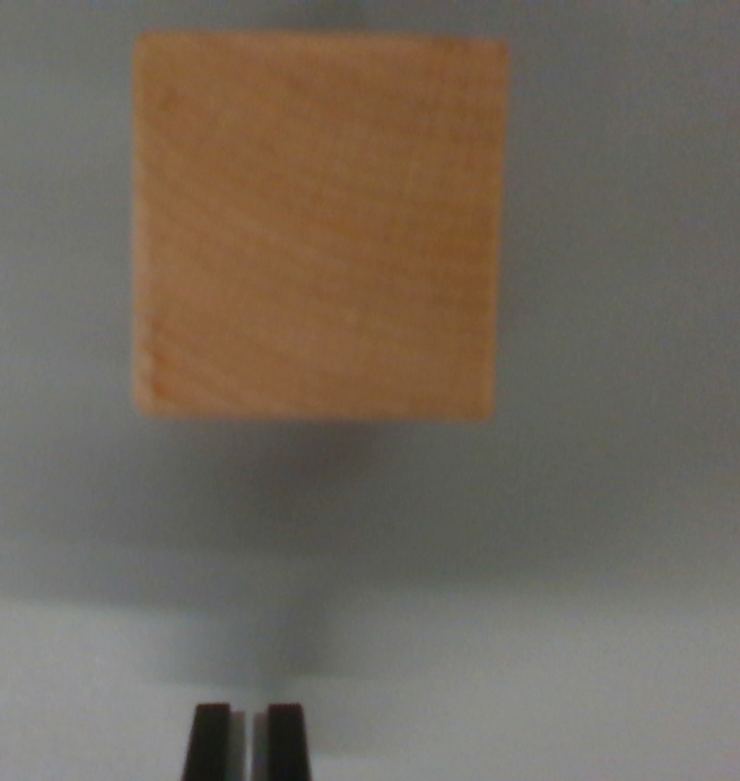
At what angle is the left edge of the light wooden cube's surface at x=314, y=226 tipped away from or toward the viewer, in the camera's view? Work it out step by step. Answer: Normal (right, down, forward): [0.16, 0.07, -0.98]
Result: Toward the viewer by 6 deg
